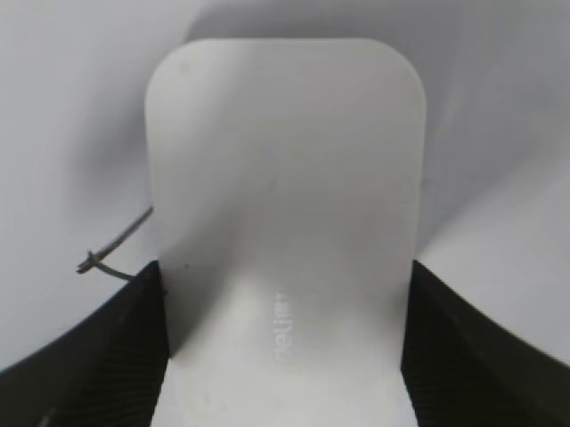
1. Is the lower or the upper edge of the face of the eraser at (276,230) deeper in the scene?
lower
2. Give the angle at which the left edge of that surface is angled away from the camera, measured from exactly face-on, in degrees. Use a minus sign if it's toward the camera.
2
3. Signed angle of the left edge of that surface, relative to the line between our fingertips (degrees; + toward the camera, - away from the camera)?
-2
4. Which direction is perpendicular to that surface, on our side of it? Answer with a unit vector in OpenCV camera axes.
[-0.01, 0.34, -0.94]
